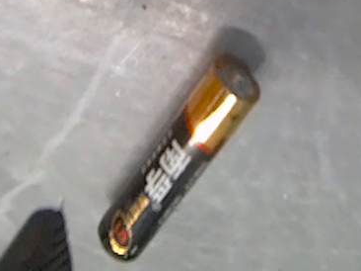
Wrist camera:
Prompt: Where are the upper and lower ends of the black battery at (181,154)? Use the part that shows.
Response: (246,64) and (110,253)

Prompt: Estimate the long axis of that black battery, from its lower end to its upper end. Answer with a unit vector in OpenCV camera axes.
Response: (0.52, -0.65, -0.55)

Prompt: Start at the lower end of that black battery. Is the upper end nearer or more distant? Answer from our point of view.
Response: nearer

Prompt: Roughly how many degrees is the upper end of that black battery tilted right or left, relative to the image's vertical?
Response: right by 36°

